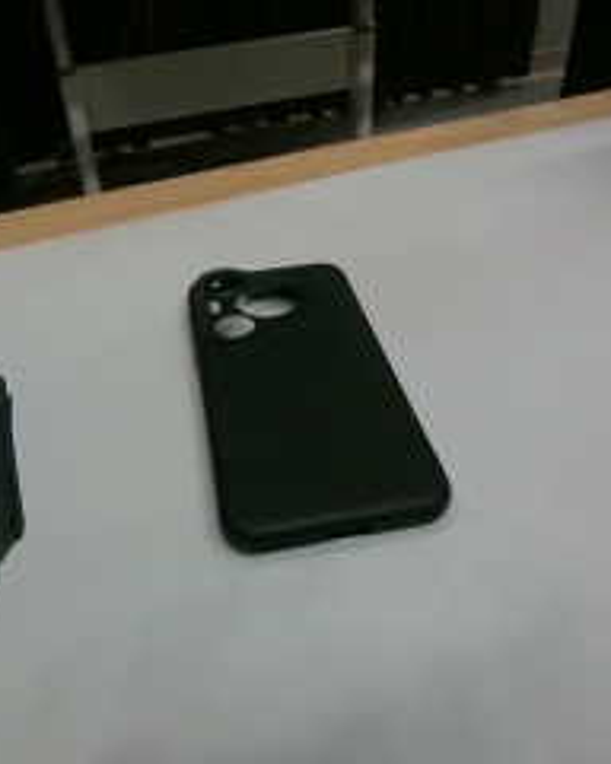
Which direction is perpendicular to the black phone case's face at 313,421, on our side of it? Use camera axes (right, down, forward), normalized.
(-0.01, -0.77, -0.64)
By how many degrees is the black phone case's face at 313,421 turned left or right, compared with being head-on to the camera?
0 degrees
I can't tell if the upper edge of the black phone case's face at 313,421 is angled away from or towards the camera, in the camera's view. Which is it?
Away
